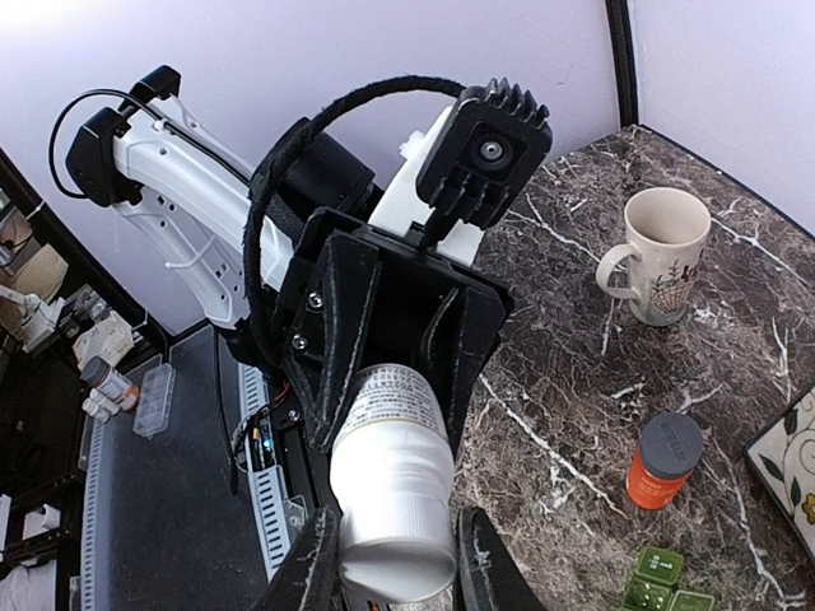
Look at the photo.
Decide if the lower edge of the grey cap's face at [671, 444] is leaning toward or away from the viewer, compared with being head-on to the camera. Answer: Toward the viewer
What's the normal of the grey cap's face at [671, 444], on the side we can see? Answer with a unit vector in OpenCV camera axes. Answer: (-0.34, -0.64, -0.69)
